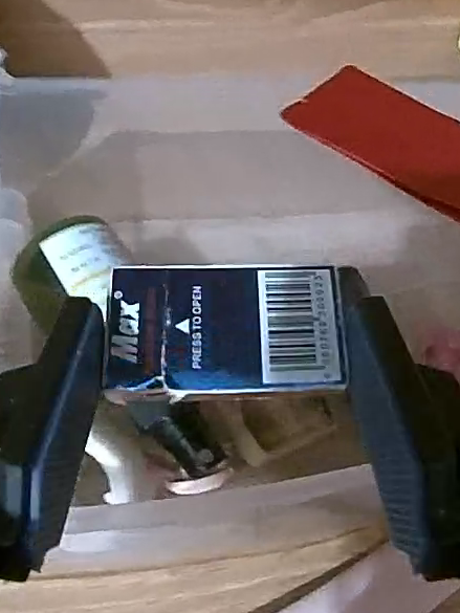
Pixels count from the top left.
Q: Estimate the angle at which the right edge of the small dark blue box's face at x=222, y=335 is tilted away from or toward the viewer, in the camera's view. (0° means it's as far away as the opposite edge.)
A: 1 degree away from the viewer
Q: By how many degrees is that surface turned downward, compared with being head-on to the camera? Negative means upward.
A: -21
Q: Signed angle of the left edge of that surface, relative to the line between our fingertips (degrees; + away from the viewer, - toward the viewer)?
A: -1
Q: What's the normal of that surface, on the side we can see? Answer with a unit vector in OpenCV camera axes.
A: [0.03, -0.41, -0.91]
